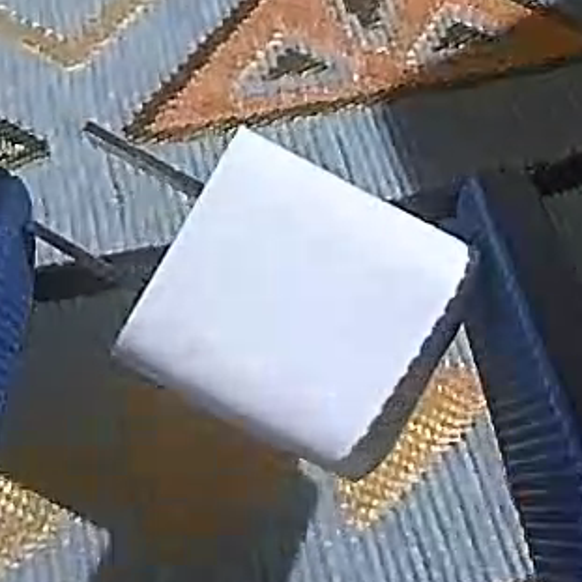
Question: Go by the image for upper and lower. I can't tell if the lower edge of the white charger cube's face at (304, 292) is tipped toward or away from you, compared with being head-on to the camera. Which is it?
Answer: toward

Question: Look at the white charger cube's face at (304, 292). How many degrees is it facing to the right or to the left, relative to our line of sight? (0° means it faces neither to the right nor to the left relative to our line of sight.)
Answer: right by 5°

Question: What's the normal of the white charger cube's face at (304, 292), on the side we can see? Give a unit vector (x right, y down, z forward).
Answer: (0.07, -0.16, -0.98)

